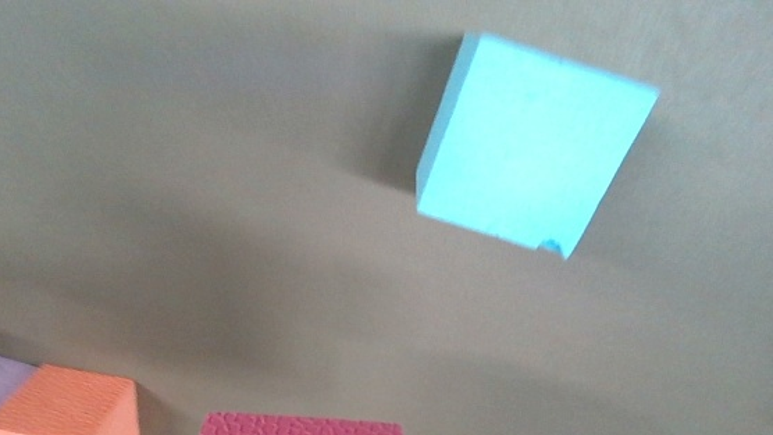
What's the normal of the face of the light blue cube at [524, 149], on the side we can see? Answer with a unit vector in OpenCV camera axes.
x=-0.04, y=0.29, z=-0.96
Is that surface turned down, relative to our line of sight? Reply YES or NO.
YES
